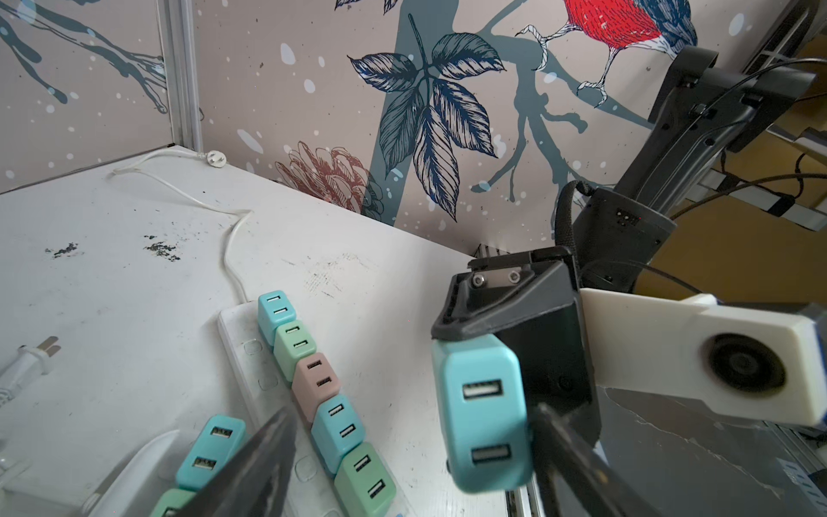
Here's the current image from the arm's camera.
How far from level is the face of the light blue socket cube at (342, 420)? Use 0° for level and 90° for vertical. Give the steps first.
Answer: Normal (right, down, forward): [0.28, -0.79, -0.55]
Up: [0.30, -0.79, -0.54]
Result: 1 degree
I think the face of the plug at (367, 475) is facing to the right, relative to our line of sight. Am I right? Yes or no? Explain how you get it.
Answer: Normal (right, down, forward): [0.27, -0.79, -0.56]
Result: yes
